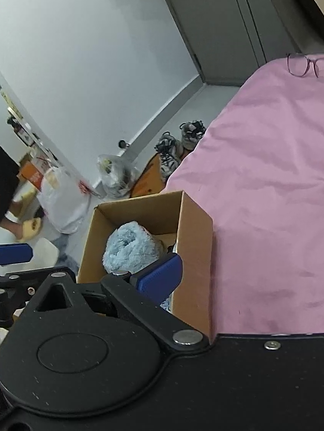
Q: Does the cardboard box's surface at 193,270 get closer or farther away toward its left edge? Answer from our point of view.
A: closer
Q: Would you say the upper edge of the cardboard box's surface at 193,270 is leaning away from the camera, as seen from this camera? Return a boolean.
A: true
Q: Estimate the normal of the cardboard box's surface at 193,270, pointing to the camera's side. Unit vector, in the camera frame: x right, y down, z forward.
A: (0.80, -0.18, -0.57)
